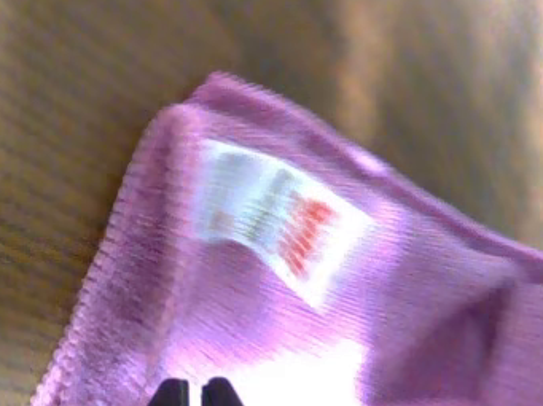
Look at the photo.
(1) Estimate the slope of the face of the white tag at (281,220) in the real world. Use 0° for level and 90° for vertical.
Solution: 2°.
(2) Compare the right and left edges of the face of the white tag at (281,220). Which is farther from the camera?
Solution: Right.
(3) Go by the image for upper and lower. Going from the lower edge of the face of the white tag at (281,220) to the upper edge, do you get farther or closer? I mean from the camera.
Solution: Closer.
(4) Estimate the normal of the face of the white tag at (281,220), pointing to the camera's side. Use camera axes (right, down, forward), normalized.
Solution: x=0.64, y=0.24, z=-0.73
